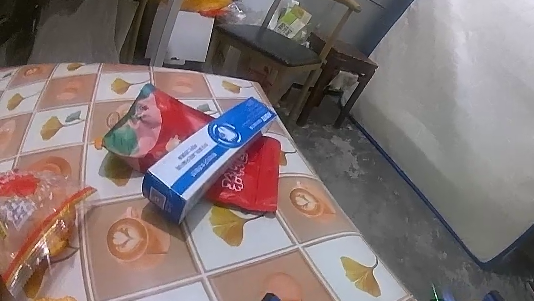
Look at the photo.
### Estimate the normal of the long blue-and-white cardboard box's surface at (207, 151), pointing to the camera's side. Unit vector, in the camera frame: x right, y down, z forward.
(0.43, -0.70, -0.57)

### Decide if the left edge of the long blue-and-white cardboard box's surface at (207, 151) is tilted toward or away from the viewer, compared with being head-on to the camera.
toward

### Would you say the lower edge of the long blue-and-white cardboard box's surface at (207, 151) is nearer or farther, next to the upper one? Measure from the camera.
nearer

